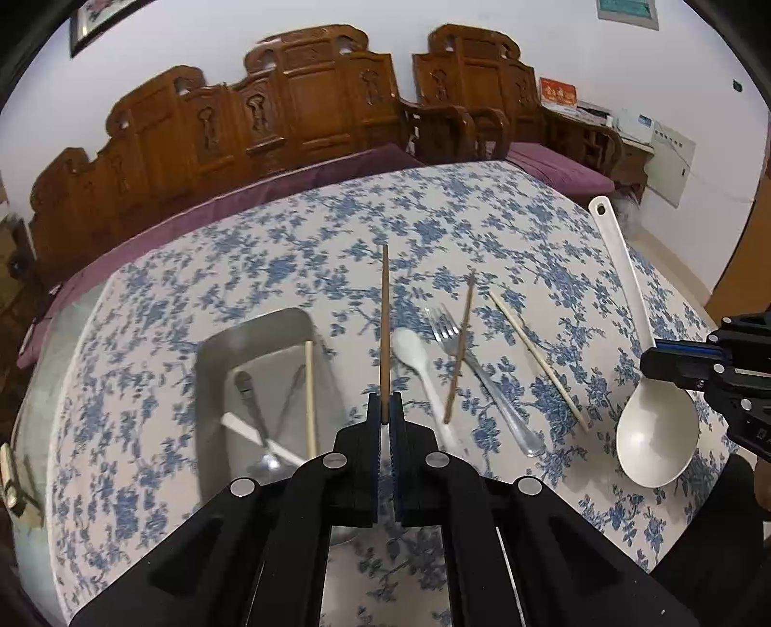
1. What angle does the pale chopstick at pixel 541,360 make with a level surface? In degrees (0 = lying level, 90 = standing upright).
0 degrees
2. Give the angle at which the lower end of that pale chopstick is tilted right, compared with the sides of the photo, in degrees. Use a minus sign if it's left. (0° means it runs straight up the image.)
35
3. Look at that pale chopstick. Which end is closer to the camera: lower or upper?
lower
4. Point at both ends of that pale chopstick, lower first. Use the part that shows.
587,431 and 489,291
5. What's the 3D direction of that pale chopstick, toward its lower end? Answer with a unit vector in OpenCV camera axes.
(0.31, 0.67, -0.67)
